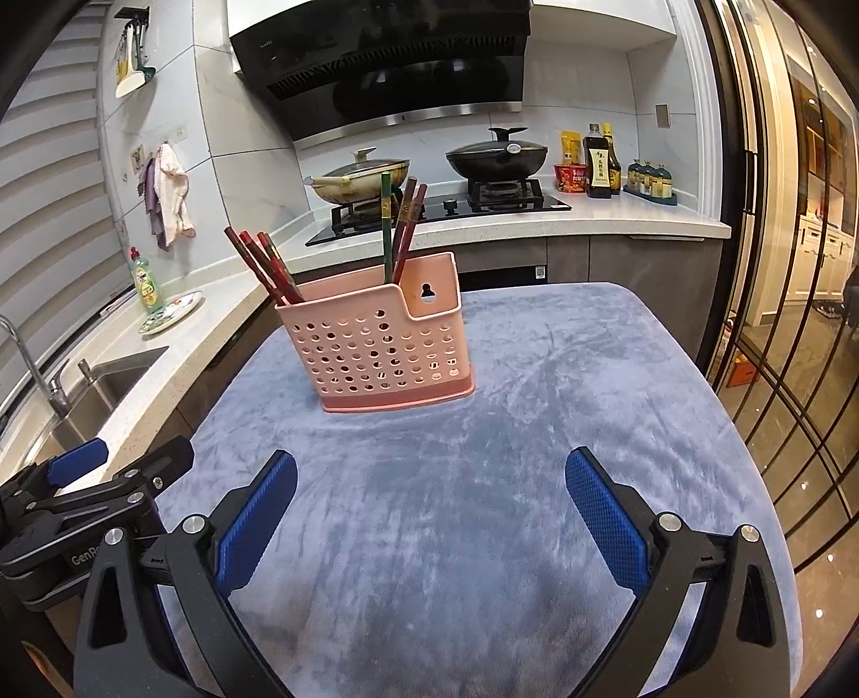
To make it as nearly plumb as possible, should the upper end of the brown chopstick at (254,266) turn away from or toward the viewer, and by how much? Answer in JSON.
{"turn": "toward", "degrees": 10}
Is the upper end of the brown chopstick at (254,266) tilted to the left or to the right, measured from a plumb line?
Left.
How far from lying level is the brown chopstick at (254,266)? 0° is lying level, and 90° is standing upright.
72°.
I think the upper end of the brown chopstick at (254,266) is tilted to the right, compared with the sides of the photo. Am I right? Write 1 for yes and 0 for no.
0
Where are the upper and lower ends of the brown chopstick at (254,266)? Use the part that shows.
(226,227) and (283,304)
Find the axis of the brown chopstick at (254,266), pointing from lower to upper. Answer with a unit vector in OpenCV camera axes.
(-0.48, -0.73, -0.49)
